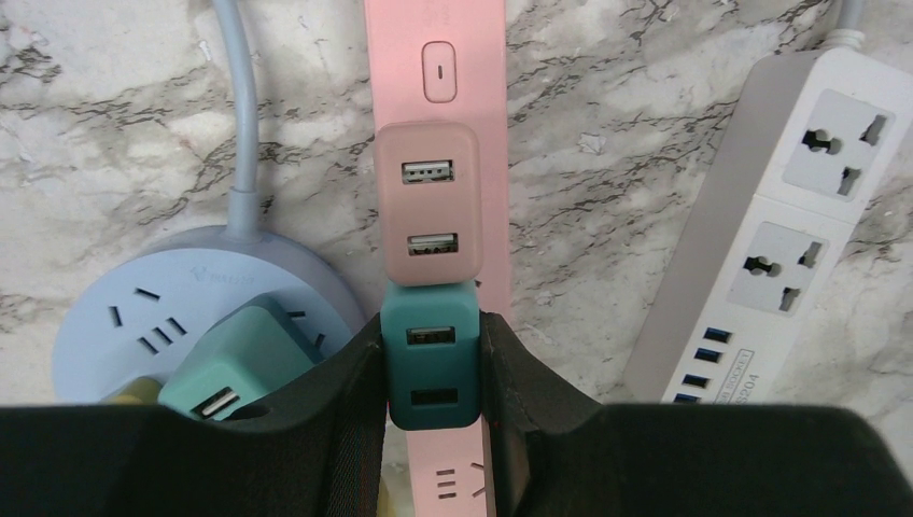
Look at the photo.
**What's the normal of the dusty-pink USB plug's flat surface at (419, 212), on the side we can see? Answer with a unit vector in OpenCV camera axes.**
x=0.04, y=0.25, z=-0.97

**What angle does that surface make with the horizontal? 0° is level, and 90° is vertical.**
5°.

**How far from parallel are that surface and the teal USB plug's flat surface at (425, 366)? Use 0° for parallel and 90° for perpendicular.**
0°.

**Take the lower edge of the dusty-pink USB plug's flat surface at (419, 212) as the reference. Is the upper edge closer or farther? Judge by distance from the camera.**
Closer.

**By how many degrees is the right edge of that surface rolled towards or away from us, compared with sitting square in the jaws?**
Away from us by 2°.

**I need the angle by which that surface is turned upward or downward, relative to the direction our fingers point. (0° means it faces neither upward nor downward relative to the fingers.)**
Upward by 35°.

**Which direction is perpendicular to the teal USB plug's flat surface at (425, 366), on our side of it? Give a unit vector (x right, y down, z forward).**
x=0.05, y=0.25, z=-0.97

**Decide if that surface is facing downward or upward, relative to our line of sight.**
Downward.

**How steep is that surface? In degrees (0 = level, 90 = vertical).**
5°.

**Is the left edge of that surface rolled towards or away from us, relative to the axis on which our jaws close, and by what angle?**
Towards us by 3°.

